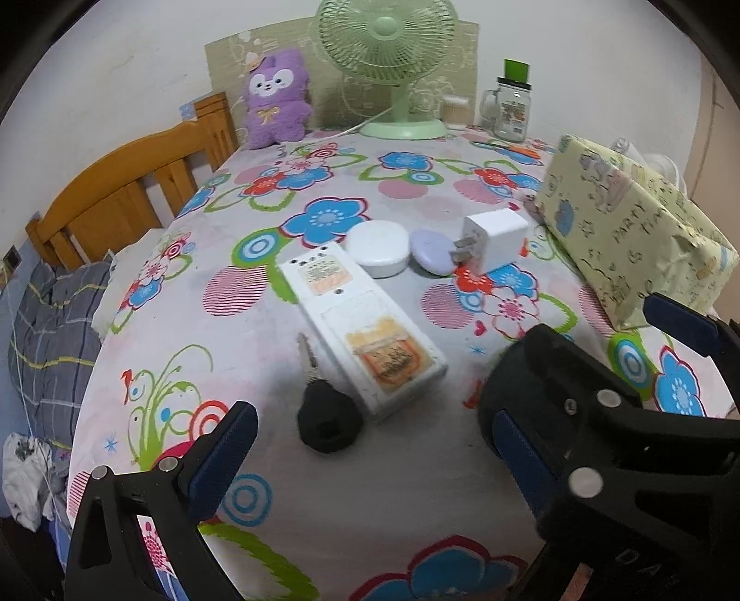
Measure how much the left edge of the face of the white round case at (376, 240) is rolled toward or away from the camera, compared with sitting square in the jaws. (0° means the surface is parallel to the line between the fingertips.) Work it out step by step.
Normal (right, down, forward): x=-0.04, y=-0.65, z=-0.76
Line between the fingertips: x=1.00, y=0.01, z=0.00
Result: 3 degrees away.

